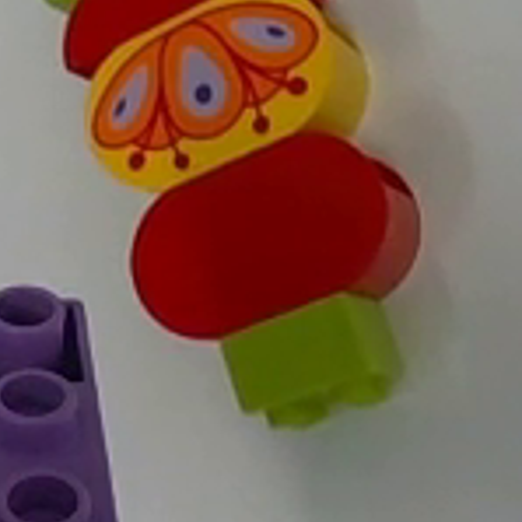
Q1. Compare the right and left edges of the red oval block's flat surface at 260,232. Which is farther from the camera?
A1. left

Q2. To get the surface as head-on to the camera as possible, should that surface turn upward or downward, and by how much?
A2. turn it 8 deg down

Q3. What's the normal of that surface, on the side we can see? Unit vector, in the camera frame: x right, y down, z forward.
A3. (-0.33, -0.11, -0.94)

